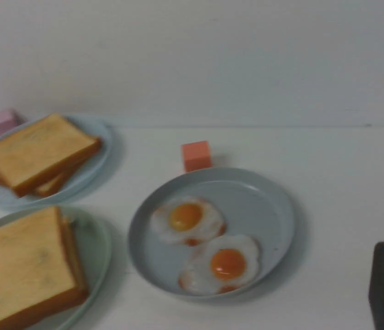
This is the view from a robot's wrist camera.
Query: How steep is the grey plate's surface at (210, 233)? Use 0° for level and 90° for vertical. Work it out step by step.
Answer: Normal (right, down, forward): (-0.08, -0.79, -0.61)
Up: (-0.14, -0.77, -0.63)
Result: 4°.
